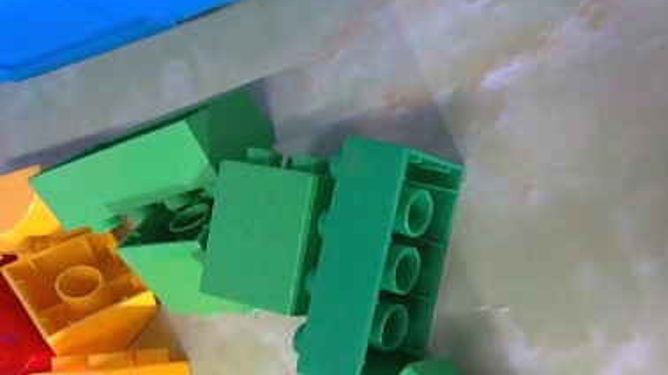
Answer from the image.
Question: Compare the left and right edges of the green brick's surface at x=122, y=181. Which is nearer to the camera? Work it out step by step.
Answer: Normal (right, down, forward): (-0.45, 0.38, -0.81)
Result: right

